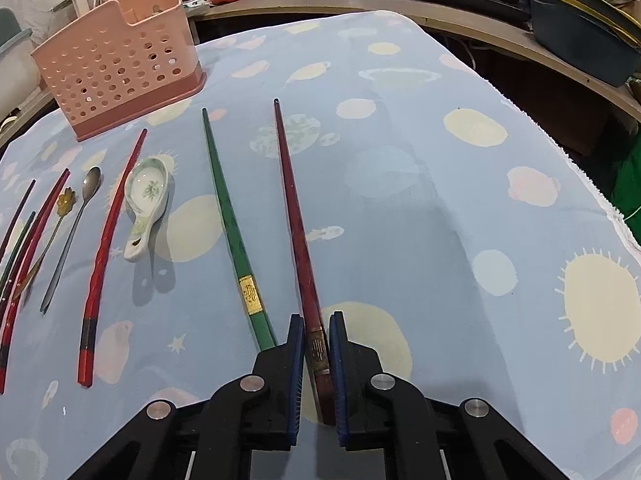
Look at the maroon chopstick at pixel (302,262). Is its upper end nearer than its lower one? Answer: no
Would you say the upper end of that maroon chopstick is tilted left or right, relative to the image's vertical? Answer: left
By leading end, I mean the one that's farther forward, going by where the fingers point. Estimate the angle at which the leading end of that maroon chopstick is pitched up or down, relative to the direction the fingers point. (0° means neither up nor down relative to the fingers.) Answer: 37 degrees up
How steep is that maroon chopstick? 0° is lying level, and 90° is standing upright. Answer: 2 degrees
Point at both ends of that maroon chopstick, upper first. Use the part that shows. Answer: (276,98) and (331,425)
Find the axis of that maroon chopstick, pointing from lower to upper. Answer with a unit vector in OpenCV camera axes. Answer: (-0.17, -0.76, 0.63)
